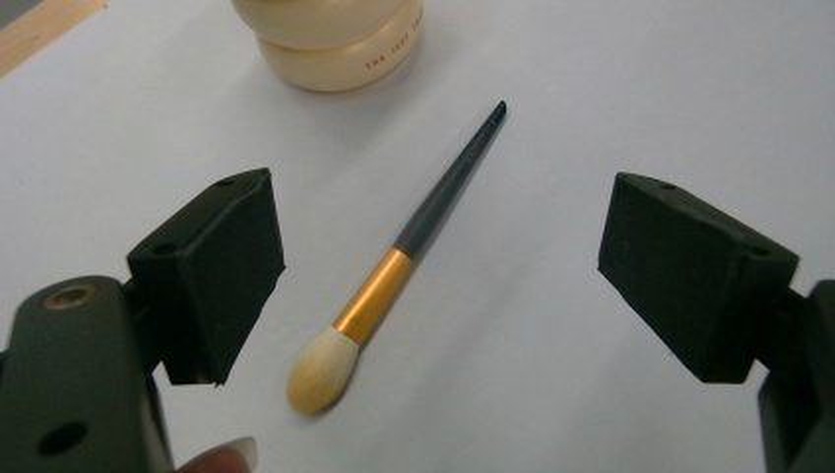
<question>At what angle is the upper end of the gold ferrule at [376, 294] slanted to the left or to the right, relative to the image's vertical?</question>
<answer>34° right.</answer>
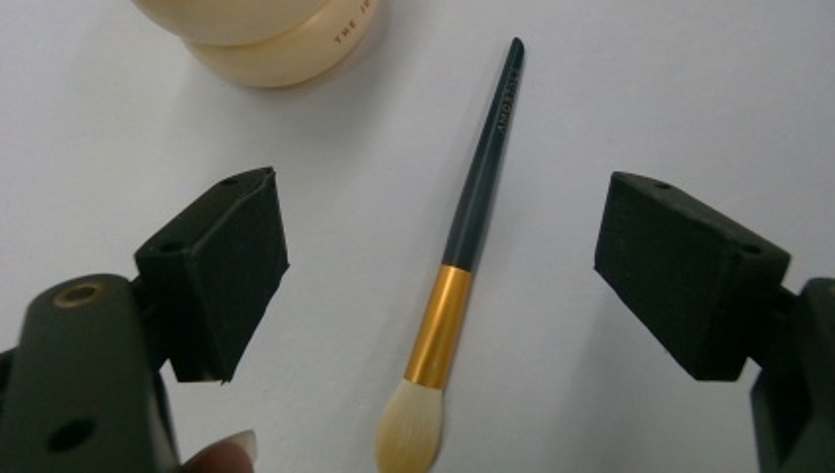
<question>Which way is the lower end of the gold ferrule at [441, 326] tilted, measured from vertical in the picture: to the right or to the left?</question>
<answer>Left.</answer>
